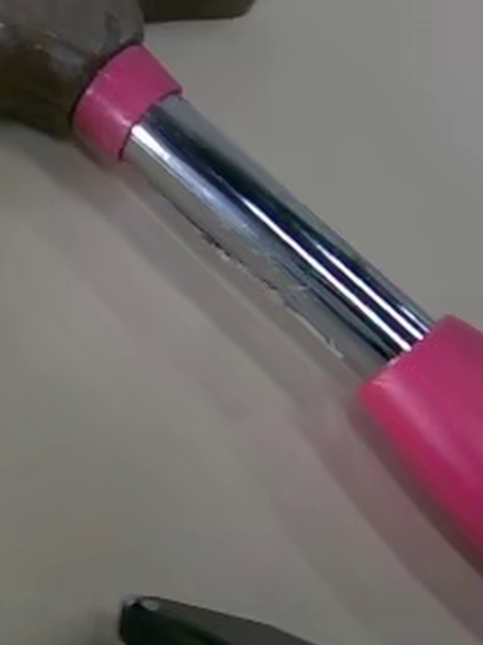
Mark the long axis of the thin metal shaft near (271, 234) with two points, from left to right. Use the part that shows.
(141, 120) and (405, 352)
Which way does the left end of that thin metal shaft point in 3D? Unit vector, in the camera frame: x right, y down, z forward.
(-0.71, -0.69, 0.14)
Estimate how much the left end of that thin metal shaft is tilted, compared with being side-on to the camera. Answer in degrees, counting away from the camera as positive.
11
